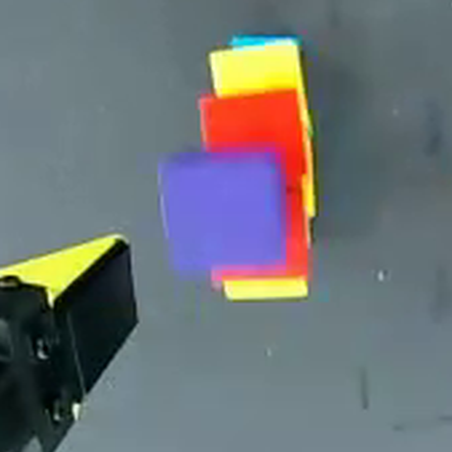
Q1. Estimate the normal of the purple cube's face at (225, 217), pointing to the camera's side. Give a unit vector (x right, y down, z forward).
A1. x=-0.17, y=0.29, z=-0.94

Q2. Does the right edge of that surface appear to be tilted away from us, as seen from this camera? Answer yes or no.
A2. no

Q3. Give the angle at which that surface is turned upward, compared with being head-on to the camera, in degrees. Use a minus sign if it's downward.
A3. -16

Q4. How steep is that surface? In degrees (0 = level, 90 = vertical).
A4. 3°

